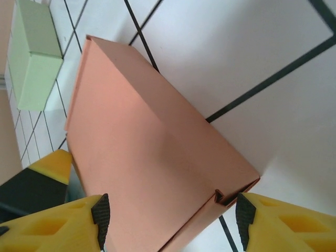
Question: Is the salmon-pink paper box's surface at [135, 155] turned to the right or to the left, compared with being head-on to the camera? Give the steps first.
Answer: Normal (right, down, forward): (-0.69, 0.06, -0.72)
Result: left

